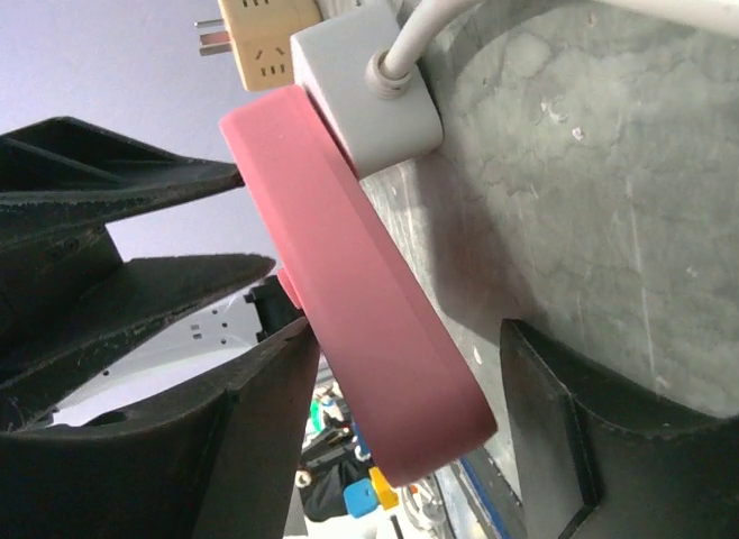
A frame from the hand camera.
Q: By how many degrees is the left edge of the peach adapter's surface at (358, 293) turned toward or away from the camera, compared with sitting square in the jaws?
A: 1 degree toward the camera
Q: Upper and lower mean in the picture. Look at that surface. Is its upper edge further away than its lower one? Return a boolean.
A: True
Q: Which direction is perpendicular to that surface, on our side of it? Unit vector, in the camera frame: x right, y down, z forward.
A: (-0.10, -0.39, -0.91)
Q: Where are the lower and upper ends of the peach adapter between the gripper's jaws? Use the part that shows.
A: (444, 466) and (262, 96)
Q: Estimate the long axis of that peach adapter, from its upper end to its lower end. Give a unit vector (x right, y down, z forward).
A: (0.42, 0.82, -0.40)
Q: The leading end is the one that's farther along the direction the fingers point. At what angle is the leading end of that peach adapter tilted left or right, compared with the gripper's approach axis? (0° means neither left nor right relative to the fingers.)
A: 29 degrees left
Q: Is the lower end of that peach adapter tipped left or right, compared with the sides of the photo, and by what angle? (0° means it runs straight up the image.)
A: 26 degrees right
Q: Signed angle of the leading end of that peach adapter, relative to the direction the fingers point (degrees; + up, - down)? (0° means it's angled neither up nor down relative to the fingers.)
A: 17
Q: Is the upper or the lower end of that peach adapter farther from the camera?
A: The upper end
